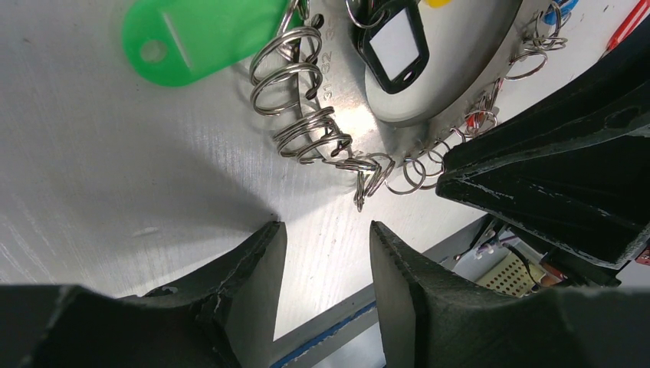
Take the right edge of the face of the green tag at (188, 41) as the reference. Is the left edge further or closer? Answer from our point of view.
Closer.
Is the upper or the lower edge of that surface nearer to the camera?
Upper.
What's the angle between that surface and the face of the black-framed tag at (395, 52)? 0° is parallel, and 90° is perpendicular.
7°.
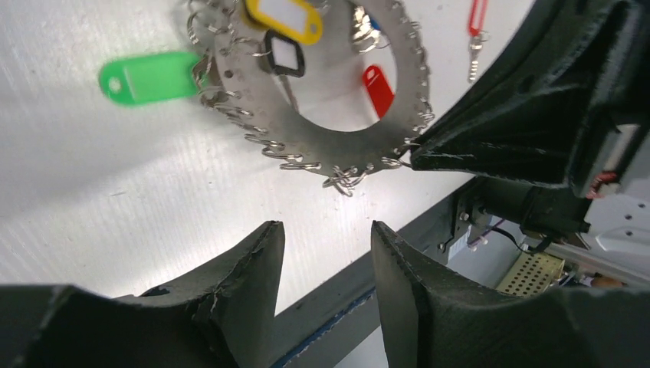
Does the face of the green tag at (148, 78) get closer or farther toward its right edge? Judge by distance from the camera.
Farther.
